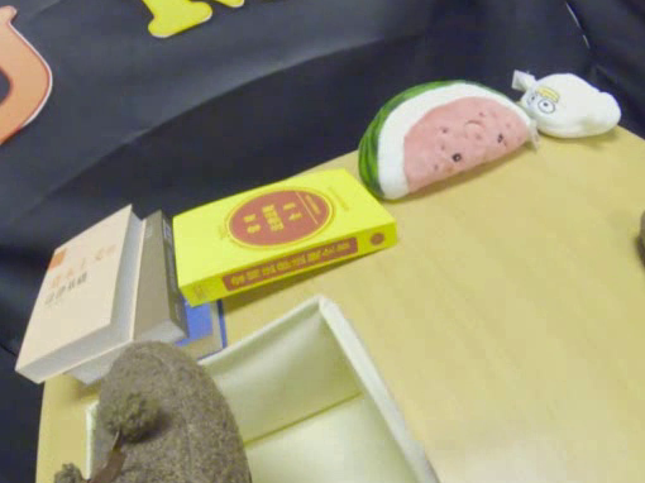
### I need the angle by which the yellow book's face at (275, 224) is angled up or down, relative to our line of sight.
52° up

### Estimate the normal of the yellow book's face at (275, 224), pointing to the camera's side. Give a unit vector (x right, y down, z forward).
(-0.10, -0.75, -0.65)

